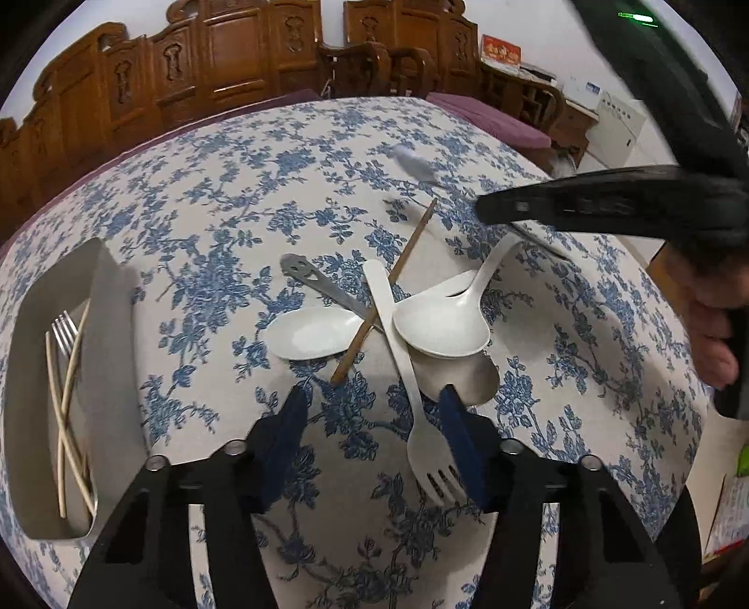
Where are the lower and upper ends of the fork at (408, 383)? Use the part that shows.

(444, 505) and (370, 259)

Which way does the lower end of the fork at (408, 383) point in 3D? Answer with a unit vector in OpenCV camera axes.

[0.24, 0.83, -0.51]

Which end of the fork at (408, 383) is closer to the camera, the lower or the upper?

the lower end

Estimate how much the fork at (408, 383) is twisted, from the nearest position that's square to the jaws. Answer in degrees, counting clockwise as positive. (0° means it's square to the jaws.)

-19

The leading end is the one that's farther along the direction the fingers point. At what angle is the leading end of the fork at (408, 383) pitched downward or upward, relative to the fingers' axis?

upward by 46 degrees

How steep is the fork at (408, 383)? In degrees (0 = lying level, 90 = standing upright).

3 degrees

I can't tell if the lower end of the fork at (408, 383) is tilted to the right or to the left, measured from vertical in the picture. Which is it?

to the right

